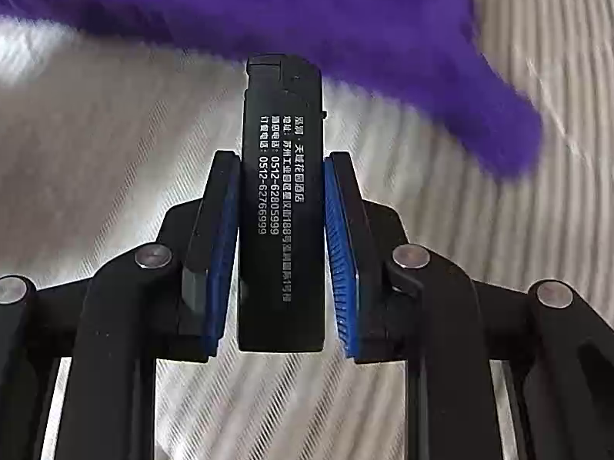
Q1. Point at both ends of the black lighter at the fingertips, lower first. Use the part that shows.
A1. (278, 352) and (285, 54)

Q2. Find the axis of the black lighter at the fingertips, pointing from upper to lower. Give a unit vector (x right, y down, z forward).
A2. (-0.01, 0.99, -0.10)

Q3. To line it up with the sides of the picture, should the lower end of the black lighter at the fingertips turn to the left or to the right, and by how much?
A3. Turn it right by 1°.

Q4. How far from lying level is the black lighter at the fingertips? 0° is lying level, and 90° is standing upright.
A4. 9°.

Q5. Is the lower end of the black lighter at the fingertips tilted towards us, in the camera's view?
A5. Yes.

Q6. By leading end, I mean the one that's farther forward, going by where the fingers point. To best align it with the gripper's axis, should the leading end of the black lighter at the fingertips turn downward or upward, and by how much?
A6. Turn it down by 47°.

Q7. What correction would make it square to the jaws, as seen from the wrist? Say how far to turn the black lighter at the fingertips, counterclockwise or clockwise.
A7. Turn it CCW by 2°.

